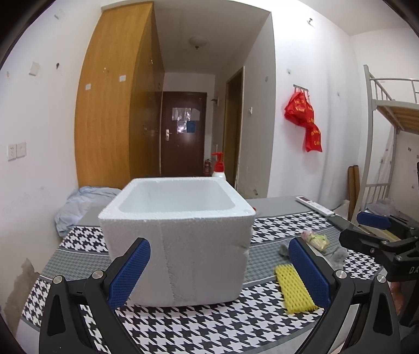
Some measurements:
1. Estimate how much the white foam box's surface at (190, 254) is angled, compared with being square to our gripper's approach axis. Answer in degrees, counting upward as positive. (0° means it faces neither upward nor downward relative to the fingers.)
-3
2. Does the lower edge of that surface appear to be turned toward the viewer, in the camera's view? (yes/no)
No.
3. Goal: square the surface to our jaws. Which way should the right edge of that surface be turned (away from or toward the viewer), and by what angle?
Turn it toward the viewer by 12 degrees.
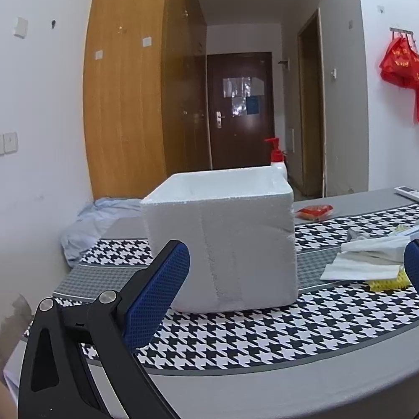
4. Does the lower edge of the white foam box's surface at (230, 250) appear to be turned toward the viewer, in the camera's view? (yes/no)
No.
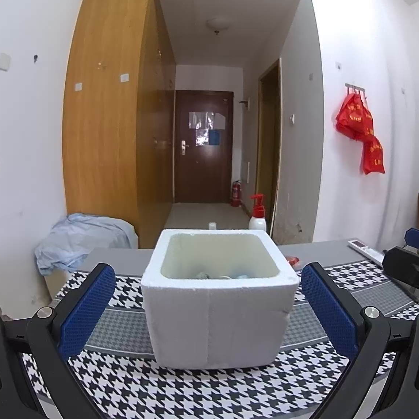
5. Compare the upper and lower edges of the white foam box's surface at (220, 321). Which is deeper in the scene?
Lower.
